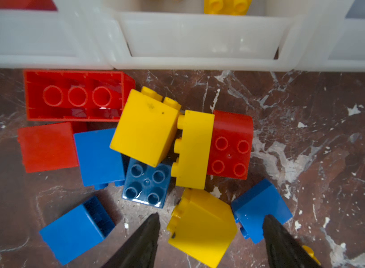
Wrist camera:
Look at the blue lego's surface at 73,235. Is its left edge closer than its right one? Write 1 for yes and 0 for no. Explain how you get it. Normal (right, down, forward): [-0.14, 0.07, -0.99]
Result: 0
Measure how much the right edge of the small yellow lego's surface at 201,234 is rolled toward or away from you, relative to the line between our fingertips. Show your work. Normal (right, down, forward): [-0.14, 0.07, -0.99]
Line between the fingertips: [0.99, 0.00, -0.17]
Result: 2 deg away from me
